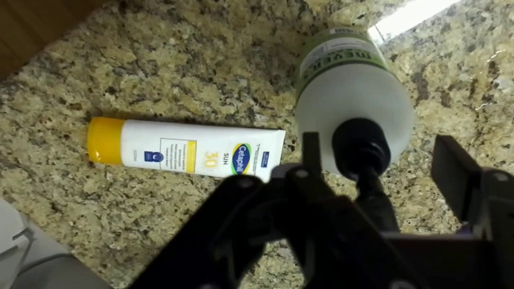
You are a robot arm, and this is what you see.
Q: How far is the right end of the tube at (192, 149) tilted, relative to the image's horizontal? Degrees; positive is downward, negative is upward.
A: 5
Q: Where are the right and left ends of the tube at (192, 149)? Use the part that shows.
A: (282, 157) and (86, 140)
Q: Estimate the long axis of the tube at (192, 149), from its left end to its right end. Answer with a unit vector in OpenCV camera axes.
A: [0.99, 0.10, 0.13]
